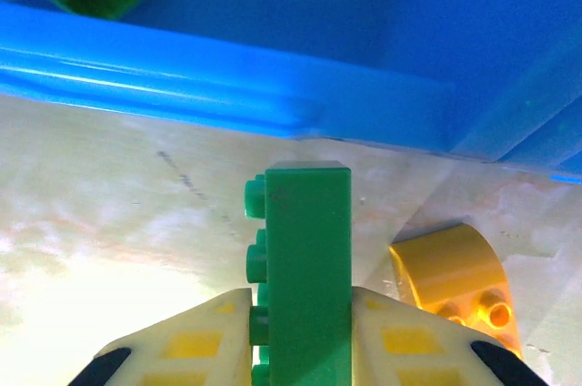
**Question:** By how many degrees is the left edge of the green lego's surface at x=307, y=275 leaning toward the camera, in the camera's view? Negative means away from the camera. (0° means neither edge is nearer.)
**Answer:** 4

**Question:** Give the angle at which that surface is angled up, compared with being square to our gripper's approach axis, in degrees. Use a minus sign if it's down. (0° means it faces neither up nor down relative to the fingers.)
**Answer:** 22

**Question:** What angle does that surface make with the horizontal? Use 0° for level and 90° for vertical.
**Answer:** 5°

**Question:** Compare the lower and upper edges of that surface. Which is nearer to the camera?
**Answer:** upper

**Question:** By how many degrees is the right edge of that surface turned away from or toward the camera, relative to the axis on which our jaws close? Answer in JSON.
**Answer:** {"direction": "away", "degrees": 2}

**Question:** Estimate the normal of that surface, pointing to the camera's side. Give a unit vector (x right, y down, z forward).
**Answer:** (0.01, 0.12, -0.99)

